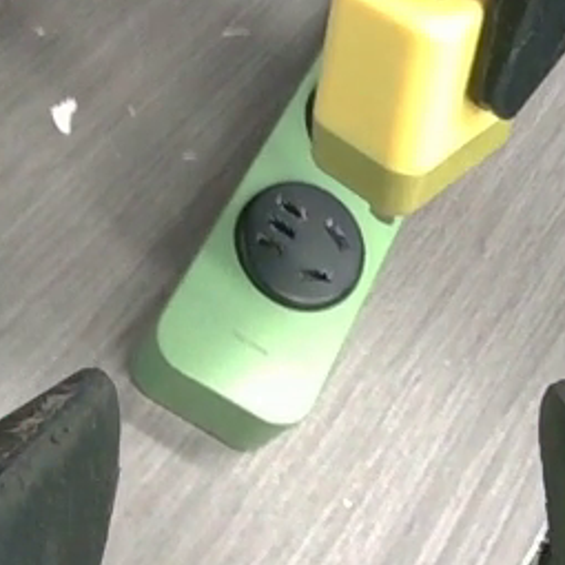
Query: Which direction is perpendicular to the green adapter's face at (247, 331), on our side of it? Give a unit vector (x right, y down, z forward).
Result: [0.32, -0.28, -0.90]
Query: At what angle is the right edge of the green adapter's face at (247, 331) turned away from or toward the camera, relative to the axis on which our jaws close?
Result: 22 deg away
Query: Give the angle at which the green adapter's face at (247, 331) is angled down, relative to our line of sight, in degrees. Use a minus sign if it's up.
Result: -14
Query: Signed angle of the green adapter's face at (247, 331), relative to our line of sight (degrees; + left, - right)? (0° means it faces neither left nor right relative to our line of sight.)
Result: -17
